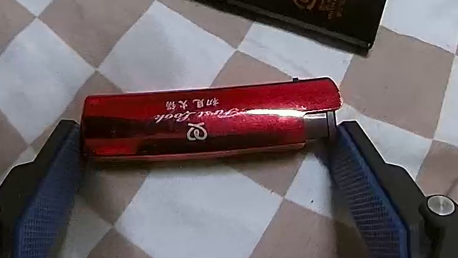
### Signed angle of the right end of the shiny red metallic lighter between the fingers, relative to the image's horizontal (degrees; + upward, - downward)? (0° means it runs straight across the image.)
5

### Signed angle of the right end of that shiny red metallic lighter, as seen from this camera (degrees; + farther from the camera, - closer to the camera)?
1

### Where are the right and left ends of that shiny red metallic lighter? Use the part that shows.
341,108 and 81,131

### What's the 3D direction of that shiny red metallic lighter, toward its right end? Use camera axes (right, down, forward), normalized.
(0.99, -0.10, 0.06)

